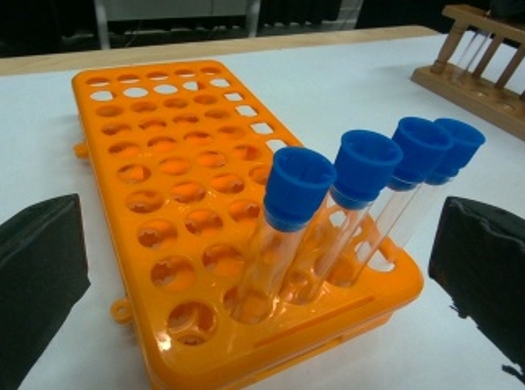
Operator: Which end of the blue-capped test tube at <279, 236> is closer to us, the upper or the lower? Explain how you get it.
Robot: Ends: upper <305, 148>; lower <251, 326>
Axis, lower to upper (right, down, forward): x=0.14, y=-0.67, z=-0.73
Result: upper
